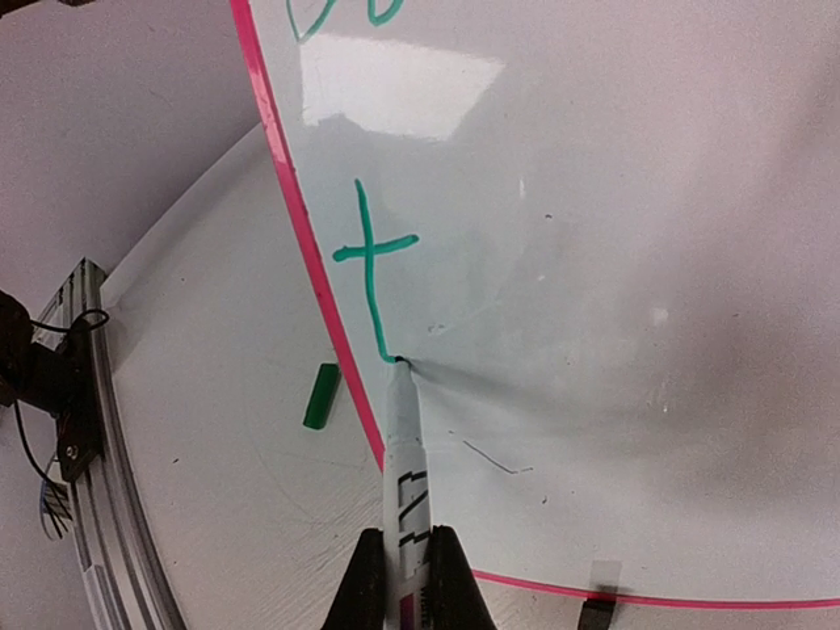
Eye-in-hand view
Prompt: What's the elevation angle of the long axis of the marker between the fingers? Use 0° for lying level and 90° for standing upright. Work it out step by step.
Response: Ends: lower (409, 629); upper (402, 357)
Axis, upper to lower (right, down, forward): (0.05, 0.57, -0.82)
Up: (-0.34, -0.48, -0.81)
Result: 23 degrees

